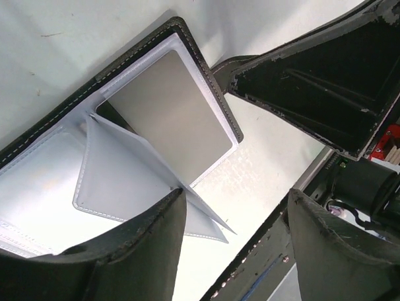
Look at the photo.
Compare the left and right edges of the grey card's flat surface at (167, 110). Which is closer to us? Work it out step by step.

Normal (right, down, forward): [0.56, 0.36, -0.74]
Result: The left edge

